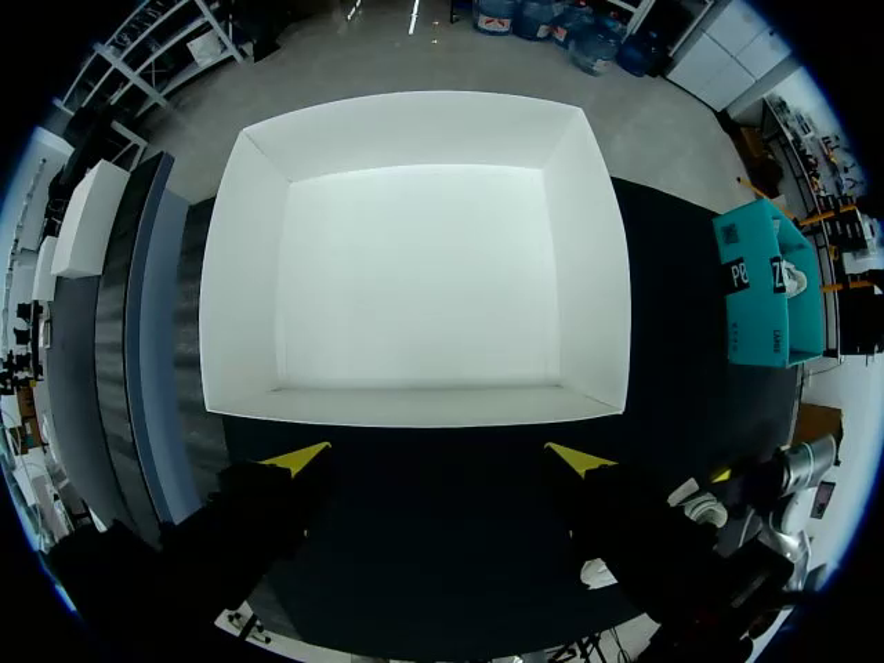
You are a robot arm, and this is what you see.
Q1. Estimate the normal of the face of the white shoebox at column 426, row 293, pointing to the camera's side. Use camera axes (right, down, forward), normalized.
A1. x=0.01, y=-0.02, z=-1.00

